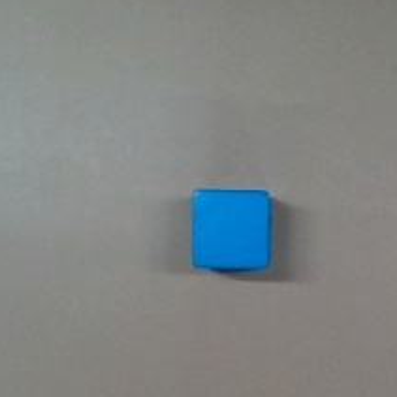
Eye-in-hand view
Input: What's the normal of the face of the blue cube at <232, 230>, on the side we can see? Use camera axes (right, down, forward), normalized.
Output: [-0.15, -0.06, -0.99]
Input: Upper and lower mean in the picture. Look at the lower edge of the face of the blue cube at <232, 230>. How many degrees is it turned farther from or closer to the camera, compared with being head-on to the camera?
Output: 1 degree closer
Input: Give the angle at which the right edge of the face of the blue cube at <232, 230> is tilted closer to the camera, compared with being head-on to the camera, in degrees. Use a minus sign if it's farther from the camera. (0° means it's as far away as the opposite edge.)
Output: 6
